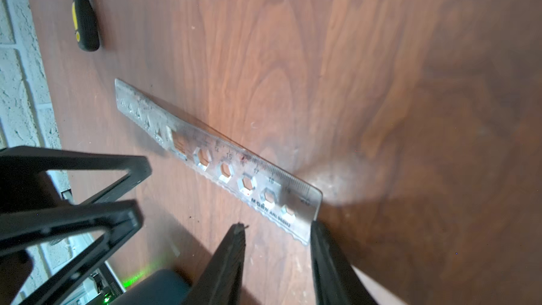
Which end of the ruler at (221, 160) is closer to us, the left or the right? Right.
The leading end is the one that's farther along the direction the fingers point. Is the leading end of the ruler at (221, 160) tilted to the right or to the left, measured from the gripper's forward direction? Left.
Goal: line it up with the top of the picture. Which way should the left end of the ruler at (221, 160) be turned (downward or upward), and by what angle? Turn it down by 31°.
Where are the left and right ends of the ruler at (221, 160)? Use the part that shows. (106, 90) and (318, 218)
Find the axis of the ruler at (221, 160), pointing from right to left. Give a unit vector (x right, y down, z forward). [-0.81, -0.37, 0.46]
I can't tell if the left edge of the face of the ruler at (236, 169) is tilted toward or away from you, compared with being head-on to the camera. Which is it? Away.
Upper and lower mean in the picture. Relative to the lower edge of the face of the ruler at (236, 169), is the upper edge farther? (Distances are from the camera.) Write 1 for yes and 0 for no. 0
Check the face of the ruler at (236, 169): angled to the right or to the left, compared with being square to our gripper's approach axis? Left.
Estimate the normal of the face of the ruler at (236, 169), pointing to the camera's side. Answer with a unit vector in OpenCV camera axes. [-0.58, 0.31, -0.75]
